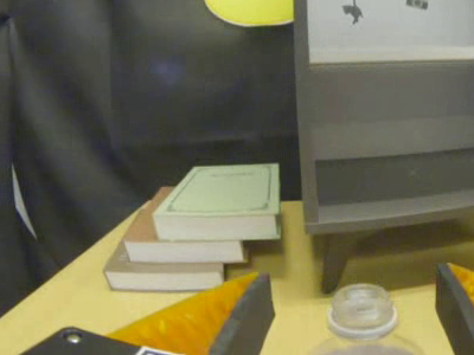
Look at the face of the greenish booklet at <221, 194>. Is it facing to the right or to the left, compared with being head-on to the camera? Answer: to the left
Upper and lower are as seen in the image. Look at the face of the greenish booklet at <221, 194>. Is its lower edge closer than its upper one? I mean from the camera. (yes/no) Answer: yes
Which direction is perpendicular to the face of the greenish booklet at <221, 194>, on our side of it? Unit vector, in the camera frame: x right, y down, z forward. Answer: [-0.10, -0.94, -0.32]
